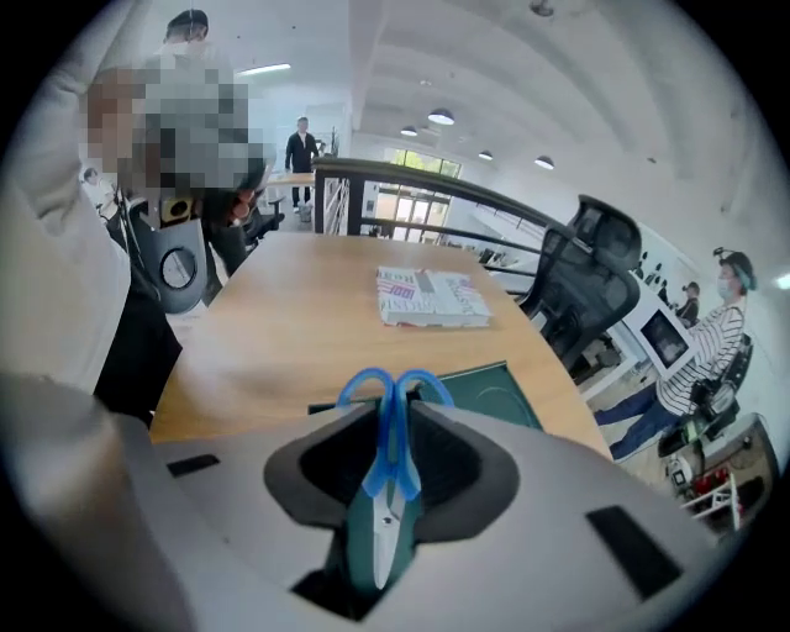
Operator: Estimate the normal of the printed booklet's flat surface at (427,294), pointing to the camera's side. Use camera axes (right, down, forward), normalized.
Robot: [0.20, -0.70, -0.69]
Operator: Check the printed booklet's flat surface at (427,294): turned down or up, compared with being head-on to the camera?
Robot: Up
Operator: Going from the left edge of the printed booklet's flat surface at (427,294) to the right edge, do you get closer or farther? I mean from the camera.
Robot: Farther
